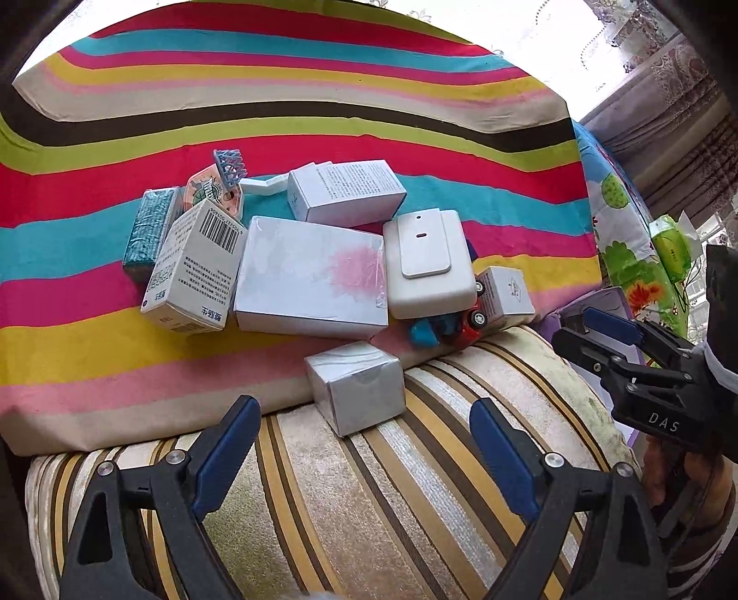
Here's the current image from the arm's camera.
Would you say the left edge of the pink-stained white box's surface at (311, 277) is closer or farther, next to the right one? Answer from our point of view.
Closer

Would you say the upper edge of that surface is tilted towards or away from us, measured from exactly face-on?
Away from us

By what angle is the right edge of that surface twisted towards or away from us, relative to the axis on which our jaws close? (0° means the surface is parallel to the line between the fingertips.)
Away from us by 17°

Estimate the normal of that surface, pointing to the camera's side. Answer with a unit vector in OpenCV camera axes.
[0.33, -0.39, -0.86]

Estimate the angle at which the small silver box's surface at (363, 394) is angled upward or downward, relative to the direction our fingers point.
Upward by 5°

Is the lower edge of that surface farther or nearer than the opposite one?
Farther

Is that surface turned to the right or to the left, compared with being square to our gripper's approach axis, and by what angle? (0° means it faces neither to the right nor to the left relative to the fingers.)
To the right by 24°

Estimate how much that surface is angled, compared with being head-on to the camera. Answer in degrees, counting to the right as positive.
26

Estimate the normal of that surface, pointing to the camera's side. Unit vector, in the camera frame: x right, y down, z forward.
[0.43, 0.11, -0.90]

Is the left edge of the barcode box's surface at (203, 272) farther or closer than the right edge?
Closer

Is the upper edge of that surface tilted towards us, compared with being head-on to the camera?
No

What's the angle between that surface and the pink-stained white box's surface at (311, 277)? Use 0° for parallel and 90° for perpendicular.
45°

